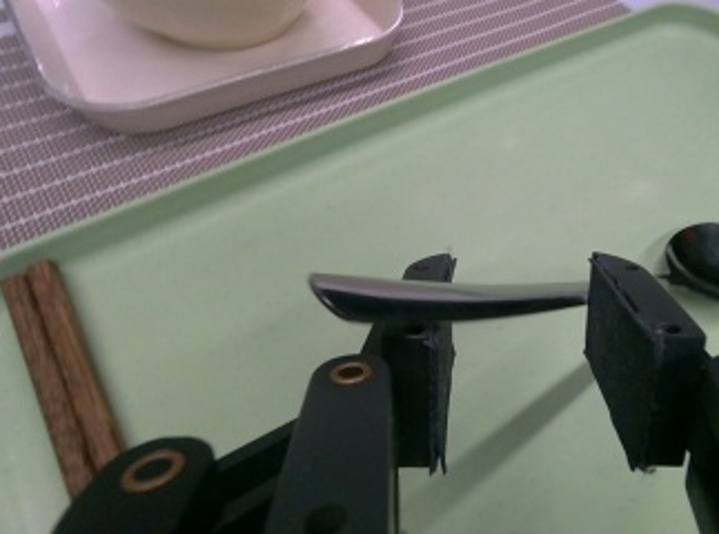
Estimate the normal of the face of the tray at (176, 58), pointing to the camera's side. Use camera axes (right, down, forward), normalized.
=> x=-0.08, y=-0.56, z=-0.83
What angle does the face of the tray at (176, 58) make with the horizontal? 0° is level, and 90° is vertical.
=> 1°
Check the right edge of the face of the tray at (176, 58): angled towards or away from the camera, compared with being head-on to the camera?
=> Towards the camera
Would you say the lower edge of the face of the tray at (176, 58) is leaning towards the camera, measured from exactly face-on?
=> Yep
